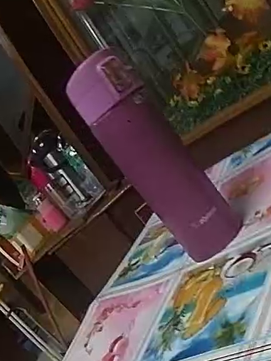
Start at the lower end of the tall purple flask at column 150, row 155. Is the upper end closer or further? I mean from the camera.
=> closer
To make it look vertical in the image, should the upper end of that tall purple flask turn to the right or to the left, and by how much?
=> turn it right by 35 deg
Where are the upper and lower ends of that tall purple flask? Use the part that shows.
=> column 85, row 59 and column 220, row 250
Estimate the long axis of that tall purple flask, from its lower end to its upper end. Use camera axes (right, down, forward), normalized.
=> [-0.61, -0.78, -0.15]
